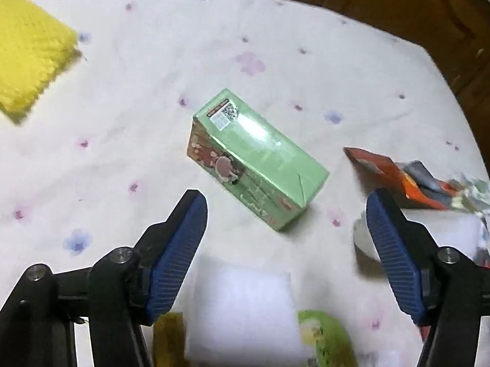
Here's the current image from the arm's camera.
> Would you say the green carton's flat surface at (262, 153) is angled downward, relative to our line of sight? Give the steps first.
Normal (right, down, forward): x=0.14, y=-0.33, z=-0.93
Result: No
